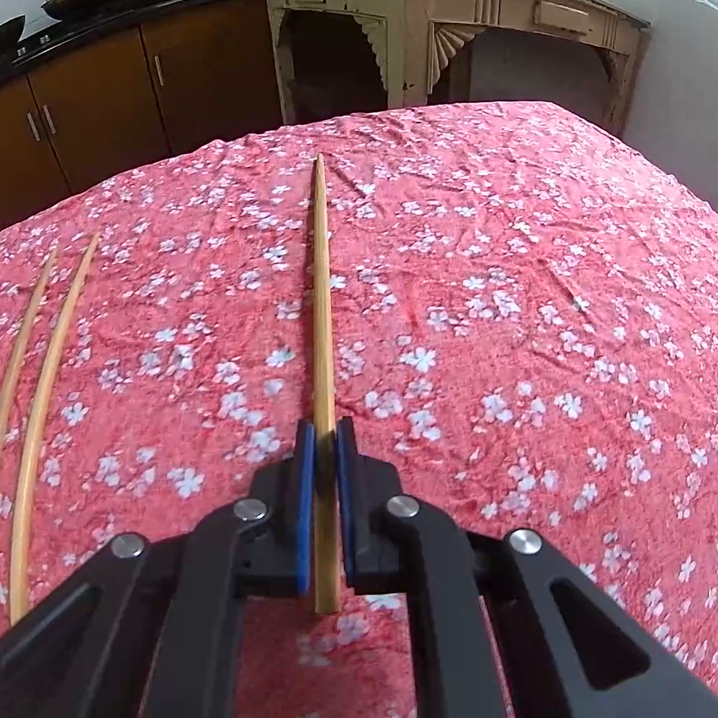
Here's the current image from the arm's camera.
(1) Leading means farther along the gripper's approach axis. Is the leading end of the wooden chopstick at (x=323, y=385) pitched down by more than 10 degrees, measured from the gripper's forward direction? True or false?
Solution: False.
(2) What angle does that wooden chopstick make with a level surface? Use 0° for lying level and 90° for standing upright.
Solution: 1 degree.
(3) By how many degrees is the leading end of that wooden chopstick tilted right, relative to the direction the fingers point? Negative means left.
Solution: -1
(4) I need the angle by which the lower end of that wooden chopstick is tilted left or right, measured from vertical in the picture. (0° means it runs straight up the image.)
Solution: Right by 1 degree.
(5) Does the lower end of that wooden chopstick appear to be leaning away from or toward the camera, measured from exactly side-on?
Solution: Toward.
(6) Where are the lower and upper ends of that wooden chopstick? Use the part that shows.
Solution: (x=329, y=613) and (x=319, y=154)
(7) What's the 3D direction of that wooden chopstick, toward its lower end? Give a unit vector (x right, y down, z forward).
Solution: [0.07, 0.80, -0.60]
